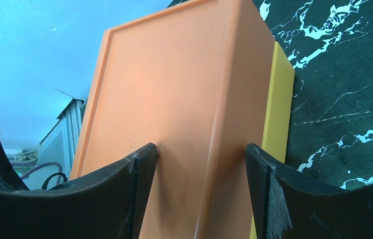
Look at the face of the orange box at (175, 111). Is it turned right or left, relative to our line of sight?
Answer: Left
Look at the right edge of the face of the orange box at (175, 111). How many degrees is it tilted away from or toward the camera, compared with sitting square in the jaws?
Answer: Toward by 32°
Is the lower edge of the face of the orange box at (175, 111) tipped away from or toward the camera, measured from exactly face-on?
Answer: Toward
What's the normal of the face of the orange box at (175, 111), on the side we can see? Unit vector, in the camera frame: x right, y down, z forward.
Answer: [-0.61, -0.20, -0.76]
